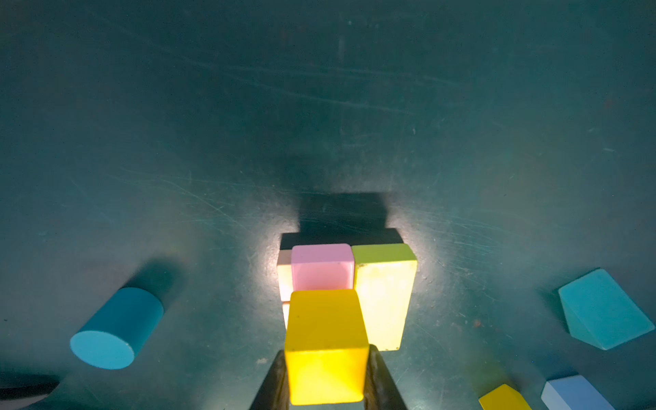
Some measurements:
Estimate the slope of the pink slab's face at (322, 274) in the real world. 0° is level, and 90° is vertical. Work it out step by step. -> Normal (right, down, forward): x=0.08, y=0.21, z=-0.97
Up: x=0.07, y=0.38, z=-0.92
Result: 10 deg.
